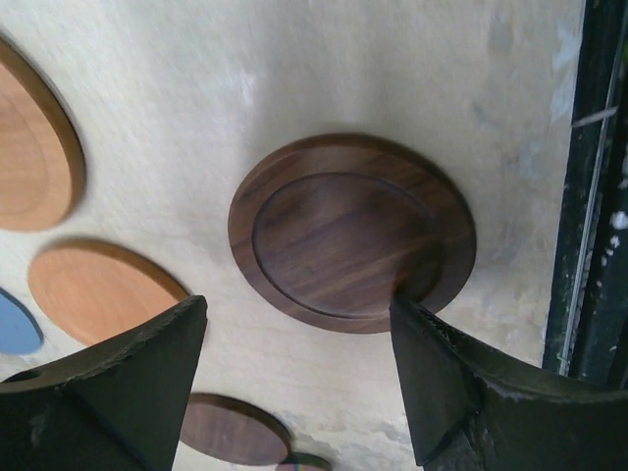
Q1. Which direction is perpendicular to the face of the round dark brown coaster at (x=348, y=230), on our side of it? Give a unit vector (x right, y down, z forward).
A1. x=-0.19, y=0.59, z=-0.78

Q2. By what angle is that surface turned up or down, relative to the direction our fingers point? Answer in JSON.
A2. {"direction": "up", "degrees": 10}

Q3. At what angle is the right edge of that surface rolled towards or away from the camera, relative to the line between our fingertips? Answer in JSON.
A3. {"direction": "towards", "degrees": 11}

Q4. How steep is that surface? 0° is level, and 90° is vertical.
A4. 2 degrees.

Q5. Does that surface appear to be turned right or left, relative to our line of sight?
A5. Left.

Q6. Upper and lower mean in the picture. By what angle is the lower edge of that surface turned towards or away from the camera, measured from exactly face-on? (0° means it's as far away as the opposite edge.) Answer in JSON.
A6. {"direction": "away", "degrees": 36}

